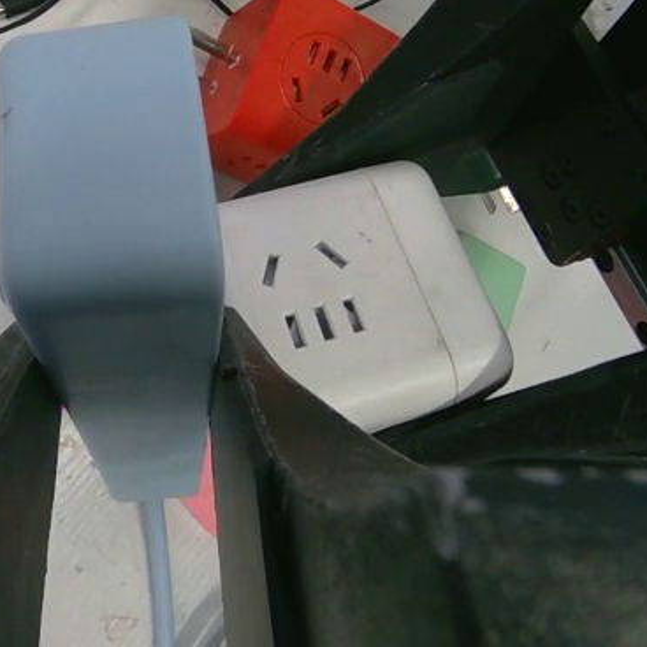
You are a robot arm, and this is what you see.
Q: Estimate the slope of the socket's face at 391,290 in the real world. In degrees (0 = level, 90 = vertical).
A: 33°
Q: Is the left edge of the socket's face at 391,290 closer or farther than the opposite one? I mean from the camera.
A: closer
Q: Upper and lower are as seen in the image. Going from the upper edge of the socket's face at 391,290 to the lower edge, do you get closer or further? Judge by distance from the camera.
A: closer
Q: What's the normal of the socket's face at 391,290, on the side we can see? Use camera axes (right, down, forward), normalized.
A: (0.15, -0.35, -0.93)
